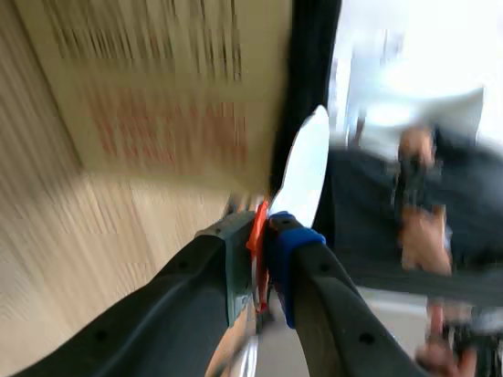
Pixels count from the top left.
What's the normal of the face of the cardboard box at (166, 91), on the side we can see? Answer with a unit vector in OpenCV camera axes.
x=-0.30, y=0.57, z=-0.77
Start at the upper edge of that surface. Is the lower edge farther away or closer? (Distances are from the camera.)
farther away
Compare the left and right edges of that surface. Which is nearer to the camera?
right
